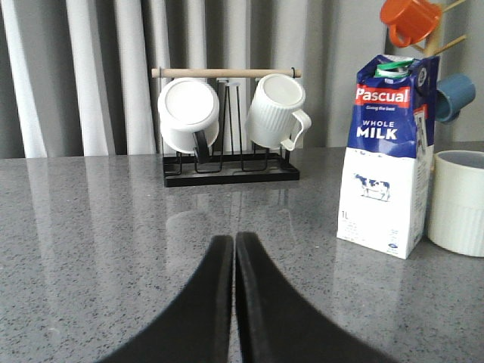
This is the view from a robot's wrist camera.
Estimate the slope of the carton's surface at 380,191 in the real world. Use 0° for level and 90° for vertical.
88 deg.
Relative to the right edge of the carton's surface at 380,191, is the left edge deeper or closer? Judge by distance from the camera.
Deeper.
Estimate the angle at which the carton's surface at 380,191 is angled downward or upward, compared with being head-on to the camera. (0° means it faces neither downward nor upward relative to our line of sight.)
20 deg down.
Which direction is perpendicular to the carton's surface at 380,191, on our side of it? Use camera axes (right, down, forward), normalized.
x=-0.53, y=0.31, z=-0.79
